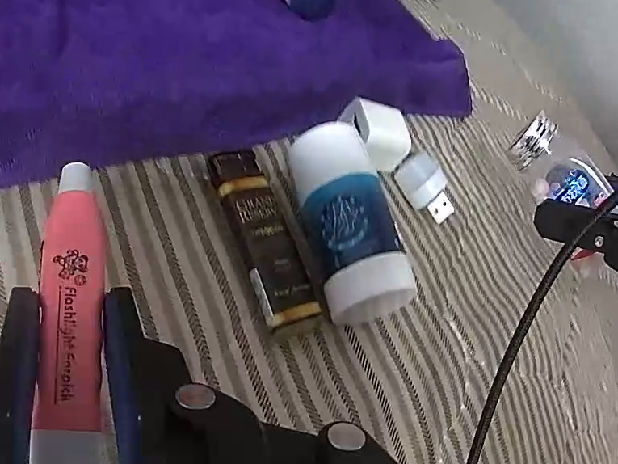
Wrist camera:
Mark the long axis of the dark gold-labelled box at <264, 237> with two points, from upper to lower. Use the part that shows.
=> <224, 148> and <299, 326>
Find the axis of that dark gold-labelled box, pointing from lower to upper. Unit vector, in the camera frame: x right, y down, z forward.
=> x=-0.42, y=-0.85, z=0.32
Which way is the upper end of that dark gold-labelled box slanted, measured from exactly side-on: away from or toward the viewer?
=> away
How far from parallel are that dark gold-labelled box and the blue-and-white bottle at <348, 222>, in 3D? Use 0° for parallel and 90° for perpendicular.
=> 10 deg
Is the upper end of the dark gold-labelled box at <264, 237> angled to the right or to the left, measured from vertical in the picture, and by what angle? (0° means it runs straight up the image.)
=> 23 deg left
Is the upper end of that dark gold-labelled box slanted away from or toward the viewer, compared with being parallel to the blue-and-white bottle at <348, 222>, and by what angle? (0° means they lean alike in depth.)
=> 4 deg toward
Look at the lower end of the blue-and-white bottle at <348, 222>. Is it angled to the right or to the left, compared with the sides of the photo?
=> right
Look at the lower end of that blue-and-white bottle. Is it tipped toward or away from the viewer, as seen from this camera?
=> toward
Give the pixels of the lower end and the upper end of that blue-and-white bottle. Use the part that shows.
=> <376, 319> and <314, 127>
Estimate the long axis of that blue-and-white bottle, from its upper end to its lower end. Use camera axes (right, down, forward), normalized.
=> x=0.27, y=0.88, z=-0.40
